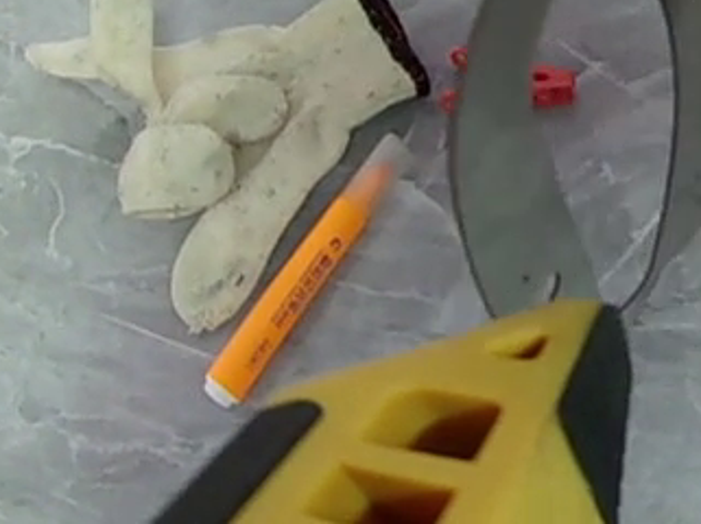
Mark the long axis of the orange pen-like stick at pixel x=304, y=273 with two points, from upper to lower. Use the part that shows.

x=403, y=143 and x=213, y=401

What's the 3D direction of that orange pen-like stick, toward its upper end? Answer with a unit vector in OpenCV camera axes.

(0.59, -0.77, 0.23)

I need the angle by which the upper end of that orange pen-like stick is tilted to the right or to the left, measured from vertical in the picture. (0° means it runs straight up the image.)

36° right

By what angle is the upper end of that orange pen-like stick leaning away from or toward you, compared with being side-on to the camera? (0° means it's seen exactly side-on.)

11° away

